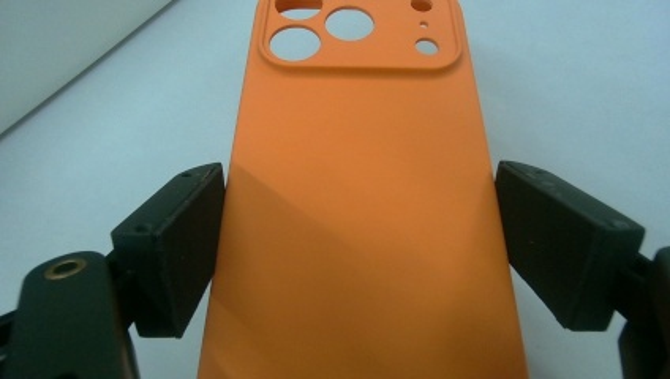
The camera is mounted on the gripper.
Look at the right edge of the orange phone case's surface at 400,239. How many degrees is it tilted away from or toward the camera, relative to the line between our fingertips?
0°
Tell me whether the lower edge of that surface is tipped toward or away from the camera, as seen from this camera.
Toward
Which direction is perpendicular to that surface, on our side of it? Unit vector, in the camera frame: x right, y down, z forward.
(0.01, -0.35, -0.94)
